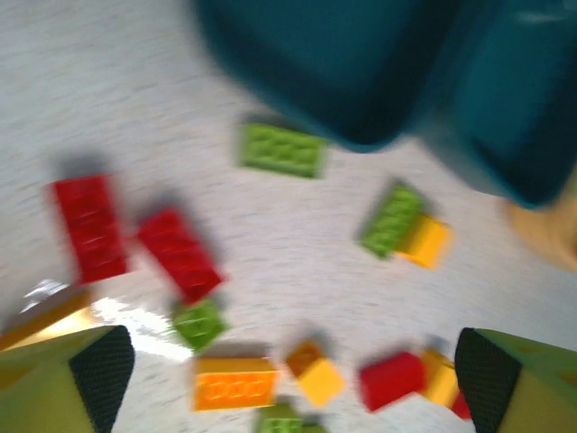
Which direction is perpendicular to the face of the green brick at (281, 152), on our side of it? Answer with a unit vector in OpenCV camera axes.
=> [0.35, 0.22, -0.91]
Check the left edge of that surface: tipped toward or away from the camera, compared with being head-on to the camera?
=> toward
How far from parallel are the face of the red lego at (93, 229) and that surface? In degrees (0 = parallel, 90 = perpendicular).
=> 5°
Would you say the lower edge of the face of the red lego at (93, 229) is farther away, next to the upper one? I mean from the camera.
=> yes
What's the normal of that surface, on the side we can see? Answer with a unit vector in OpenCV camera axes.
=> [0.41, 0.14, -0.90]
